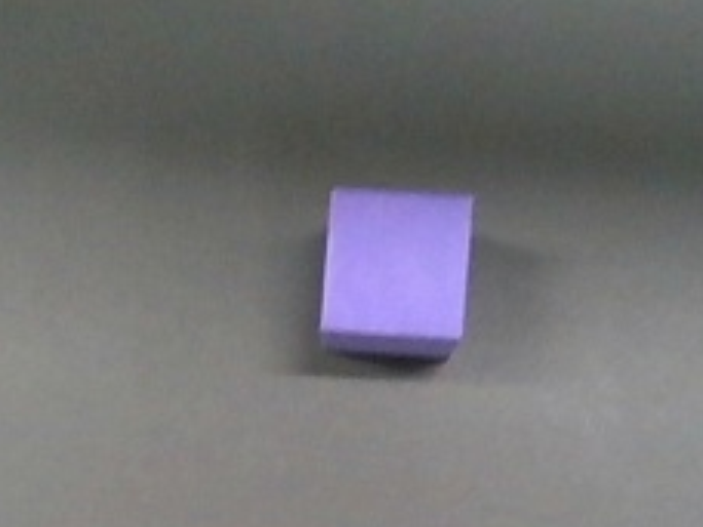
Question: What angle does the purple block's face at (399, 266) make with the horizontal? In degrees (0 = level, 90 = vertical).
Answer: 2°

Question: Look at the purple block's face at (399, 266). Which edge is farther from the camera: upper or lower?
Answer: the upper edge

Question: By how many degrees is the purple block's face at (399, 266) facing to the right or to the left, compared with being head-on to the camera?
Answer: to the right by 3°

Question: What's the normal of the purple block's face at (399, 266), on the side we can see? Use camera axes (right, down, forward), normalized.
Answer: (0.02, -0.19, -0.98)

